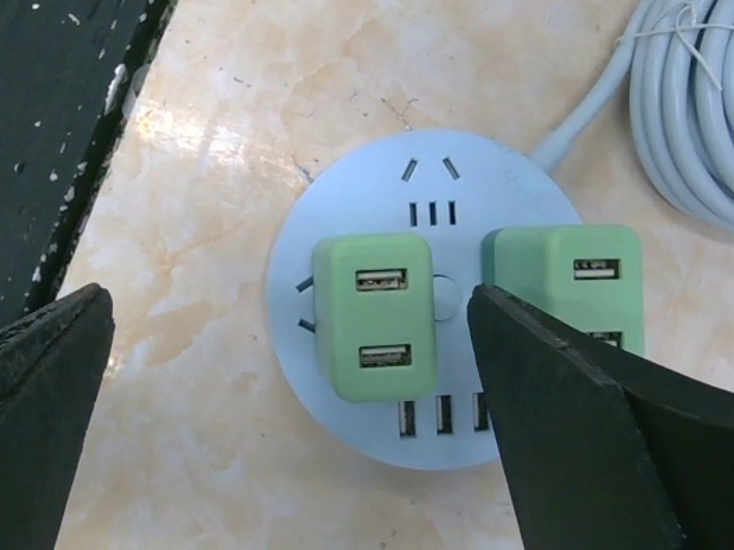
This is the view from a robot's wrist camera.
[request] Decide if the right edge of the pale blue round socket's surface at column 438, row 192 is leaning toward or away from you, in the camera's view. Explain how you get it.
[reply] Normal (right, down, forward): x=0.16, y=0.05, z=-0.99
Result: Away
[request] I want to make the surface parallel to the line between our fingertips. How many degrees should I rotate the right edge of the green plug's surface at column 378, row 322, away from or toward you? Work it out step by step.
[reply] Normal (right, down, forward): x=0.16, y=0.04, z=-0.99
Line between the fingertips: x=0.99, y=0.00, z=0.11
Result: Turn it 3° toward me
